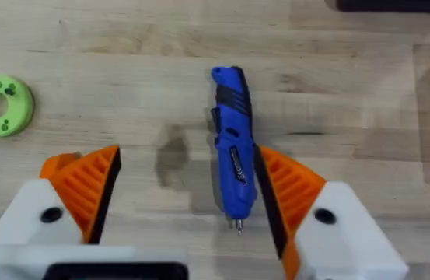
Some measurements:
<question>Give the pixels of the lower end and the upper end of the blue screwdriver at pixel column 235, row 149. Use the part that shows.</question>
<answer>column 240, row 236 and column 230, row 65</answer>
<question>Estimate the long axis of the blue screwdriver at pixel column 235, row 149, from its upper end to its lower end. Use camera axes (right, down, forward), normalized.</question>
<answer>(0.05, 1.00, -0.05)</answer>
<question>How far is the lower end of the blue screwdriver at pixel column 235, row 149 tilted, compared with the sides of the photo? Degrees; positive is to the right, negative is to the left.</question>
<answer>3</answer>
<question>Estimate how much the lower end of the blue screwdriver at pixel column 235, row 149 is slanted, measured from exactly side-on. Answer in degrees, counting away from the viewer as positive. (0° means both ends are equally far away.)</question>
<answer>-1</answer>
